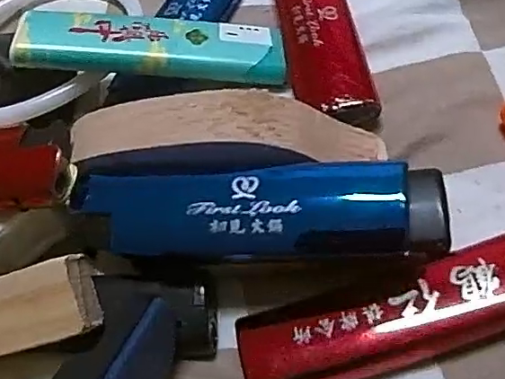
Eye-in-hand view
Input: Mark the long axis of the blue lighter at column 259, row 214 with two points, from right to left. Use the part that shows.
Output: column 448, row 204 and column 71, row 220
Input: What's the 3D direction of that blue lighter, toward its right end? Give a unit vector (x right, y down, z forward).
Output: [0.98, -0.05, -0.22]
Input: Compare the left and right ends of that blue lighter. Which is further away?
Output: Left
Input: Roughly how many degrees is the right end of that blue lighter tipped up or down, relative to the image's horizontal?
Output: 2 deg up
